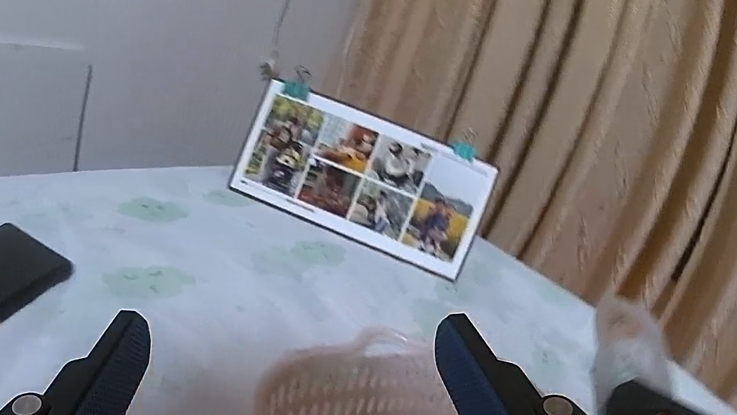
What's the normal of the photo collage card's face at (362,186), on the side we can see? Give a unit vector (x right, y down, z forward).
x=0.02, y=0.01, z=-1.00
